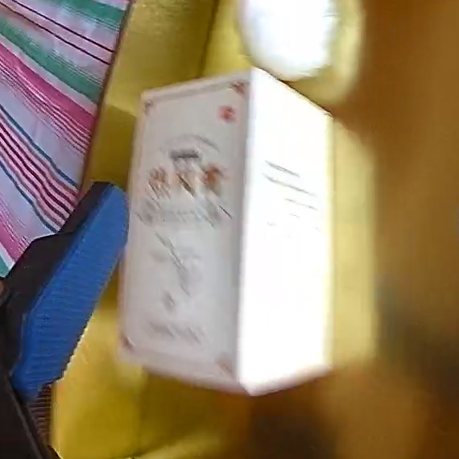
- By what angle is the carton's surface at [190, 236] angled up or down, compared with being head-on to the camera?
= 7° up.
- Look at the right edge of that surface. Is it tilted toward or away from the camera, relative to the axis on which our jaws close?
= Toward the camera.
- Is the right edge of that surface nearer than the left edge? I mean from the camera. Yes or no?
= Yes.
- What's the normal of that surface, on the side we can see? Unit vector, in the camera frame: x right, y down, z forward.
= [-0.58, -0.10, -0.81]
